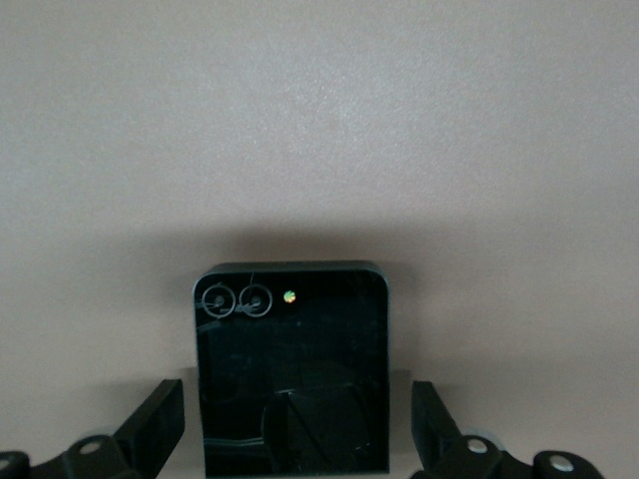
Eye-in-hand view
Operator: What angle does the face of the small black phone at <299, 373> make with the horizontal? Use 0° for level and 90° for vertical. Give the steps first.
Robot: Normal (right, down, forward): [0.02, 0.12, -0.99]
Up: [0.01, 0.12, -0.99]
Result: 0°
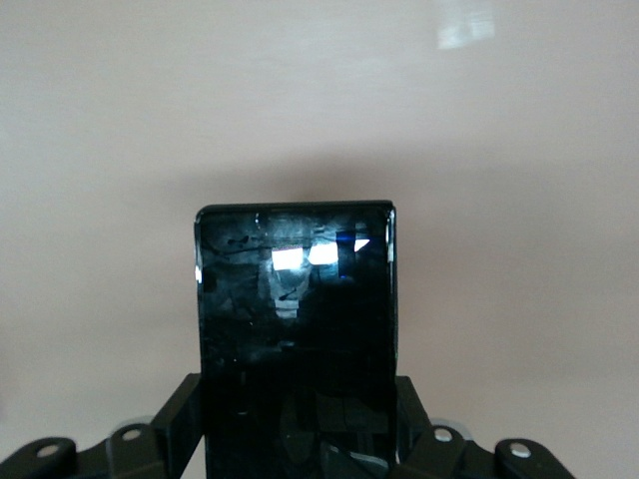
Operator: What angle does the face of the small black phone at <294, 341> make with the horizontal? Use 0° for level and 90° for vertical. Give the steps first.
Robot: Normal (right, down, forward): [-0.12, 0.07, -0.99]
Up: [-0.04, 0.30, -0.95]
Result: 14°
